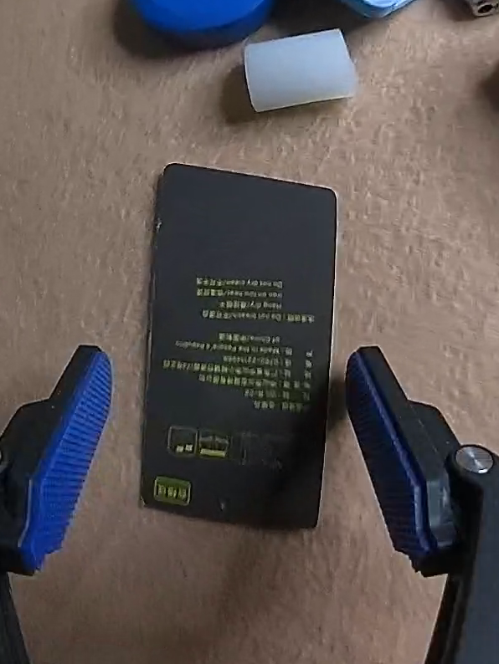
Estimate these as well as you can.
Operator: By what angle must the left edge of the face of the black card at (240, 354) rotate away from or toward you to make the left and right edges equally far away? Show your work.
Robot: Normal (right, down, forward): (-0.18, -0.01, -0.98)
Result: turn it toward me by 11°
